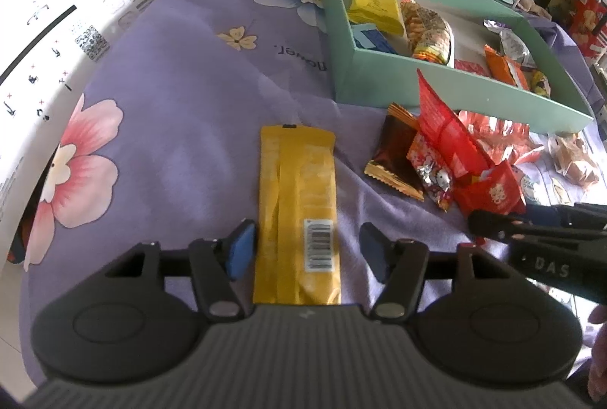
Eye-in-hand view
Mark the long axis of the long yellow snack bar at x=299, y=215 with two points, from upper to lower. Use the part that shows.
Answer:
x=298, y=125 and x=301, y=305
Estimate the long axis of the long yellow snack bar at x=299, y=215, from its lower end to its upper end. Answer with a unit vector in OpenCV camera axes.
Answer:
(-0.02, -0.92, 0.39)
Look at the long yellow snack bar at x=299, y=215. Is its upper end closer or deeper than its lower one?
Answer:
Deeper.
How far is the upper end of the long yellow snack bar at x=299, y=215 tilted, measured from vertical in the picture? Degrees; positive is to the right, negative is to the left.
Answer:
-1
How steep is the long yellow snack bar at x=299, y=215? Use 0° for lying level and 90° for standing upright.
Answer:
3 deg.
